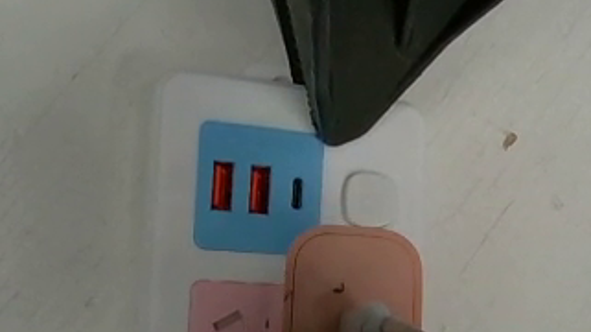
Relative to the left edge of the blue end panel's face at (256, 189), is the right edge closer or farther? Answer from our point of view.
farther

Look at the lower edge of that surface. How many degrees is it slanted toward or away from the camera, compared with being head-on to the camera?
toward by 8 degrees

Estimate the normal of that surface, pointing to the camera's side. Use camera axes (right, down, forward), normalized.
[0.26, -0.17, -0.95]

